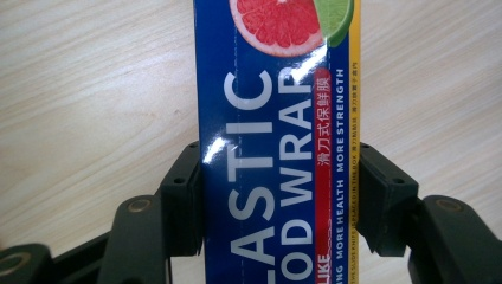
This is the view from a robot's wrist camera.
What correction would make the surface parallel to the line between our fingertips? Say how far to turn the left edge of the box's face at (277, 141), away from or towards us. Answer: 0 degrees
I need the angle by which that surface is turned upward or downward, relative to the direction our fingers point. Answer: 14 degrees up
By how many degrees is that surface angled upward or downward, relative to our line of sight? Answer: 4 degrees down
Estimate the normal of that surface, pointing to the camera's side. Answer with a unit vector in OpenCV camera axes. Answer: [0.00, 0.06, -1.00]
